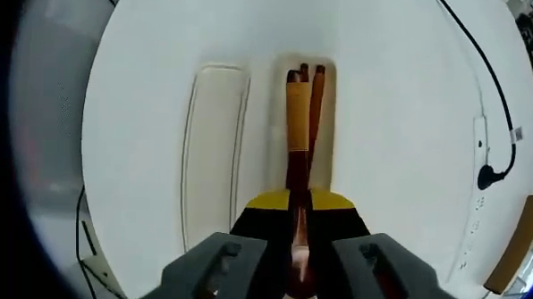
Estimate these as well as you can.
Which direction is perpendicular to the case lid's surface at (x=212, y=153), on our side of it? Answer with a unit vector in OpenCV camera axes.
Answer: [-0.10, 0.03, -0.99]
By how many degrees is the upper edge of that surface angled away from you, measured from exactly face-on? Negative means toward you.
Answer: -3
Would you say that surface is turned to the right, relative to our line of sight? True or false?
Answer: False.
